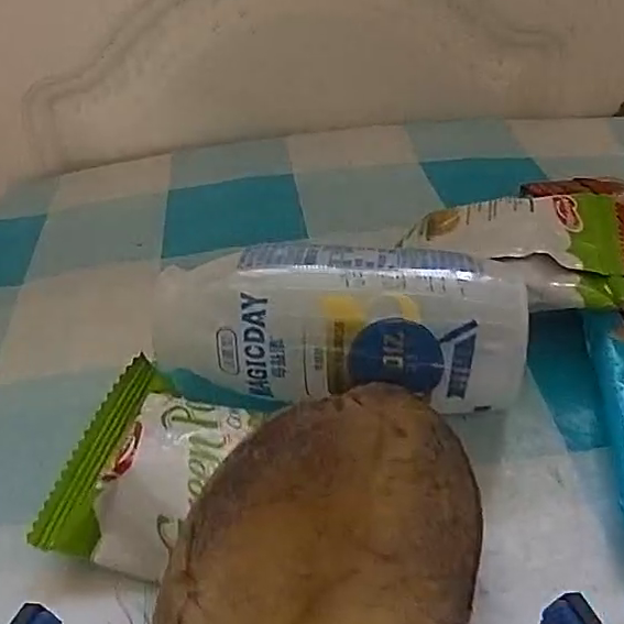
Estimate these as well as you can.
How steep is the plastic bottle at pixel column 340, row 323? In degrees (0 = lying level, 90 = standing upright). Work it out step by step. Ends: left column 153, row 329; right column 527, row 322
Axis, right to left (right, down, forward): [-0.99, 0.03, 0.16]
Up: [-0.06, -0.78, -0.63]
Result: 3 degrees
